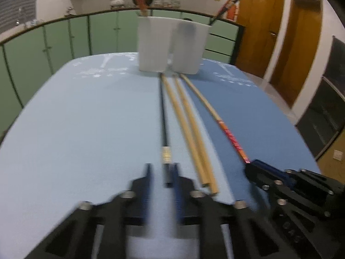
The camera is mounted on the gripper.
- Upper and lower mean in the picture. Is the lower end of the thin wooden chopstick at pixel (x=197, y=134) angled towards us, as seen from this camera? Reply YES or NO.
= YES
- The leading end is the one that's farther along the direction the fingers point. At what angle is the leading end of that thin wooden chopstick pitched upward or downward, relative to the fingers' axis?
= Upward by 31°
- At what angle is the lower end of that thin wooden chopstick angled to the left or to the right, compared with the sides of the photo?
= To the right by 19°
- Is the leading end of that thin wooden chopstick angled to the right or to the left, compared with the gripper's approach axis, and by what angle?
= To the left by 6°
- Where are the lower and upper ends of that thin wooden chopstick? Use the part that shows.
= (x=215, y=194) and (x=174, y=75)
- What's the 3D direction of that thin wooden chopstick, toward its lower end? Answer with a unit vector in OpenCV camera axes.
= x=0.14, y=0.71, z=-0.69
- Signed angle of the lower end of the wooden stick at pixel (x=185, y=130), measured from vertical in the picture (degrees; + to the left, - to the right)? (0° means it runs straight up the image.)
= -21
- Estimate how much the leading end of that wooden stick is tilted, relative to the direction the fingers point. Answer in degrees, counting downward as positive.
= -31
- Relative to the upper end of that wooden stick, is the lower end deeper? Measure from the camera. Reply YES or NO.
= NO
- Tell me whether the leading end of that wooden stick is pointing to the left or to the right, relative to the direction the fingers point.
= To the left
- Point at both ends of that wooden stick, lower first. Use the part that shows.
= (x=205, y=186) and (x=162, y=74)
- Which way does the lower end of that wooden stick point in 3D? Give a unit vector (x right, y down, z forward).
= x=0.21, y=0.71, z=-0.67
